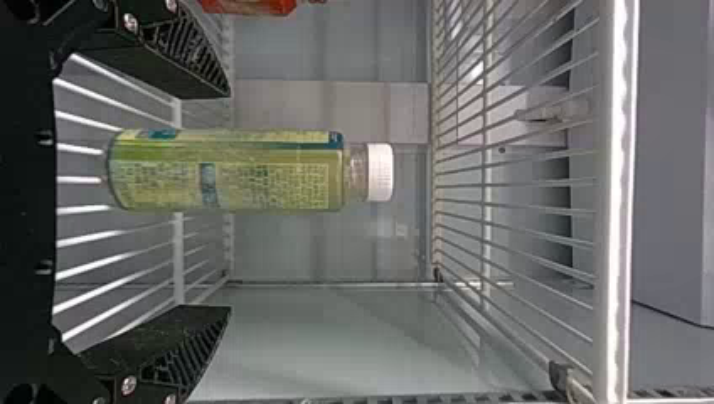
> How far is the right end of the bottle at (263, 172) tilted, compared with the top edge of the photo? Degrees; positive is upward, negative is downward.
-2
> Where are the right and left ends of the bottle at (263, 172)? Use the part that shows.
(393, 176) and (106, 167)
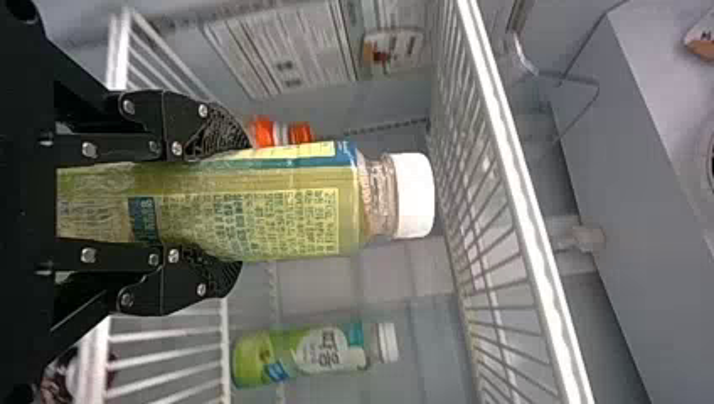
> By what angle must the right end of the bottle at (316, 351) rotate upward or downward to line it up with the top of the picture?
Turn it downward by 9°.
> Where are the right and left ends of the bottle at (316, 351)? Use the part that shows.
(396, 338) and (231, 365)
